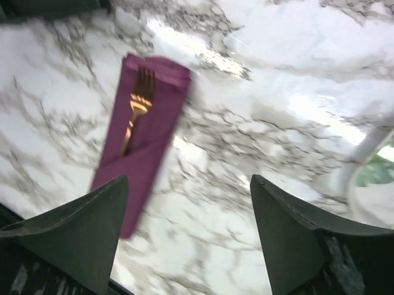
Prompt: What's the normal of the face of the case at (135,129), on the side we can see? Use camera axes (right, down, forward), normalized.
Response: (-0.25, 0.15, -0.96)

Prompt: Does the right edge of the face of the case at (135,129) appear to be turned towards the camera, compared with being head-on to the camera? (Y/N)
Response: Y

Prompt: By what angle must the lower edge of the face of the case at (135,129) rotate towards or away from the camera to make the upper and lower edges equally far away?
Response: Turn it 6 degrees towards the camera.

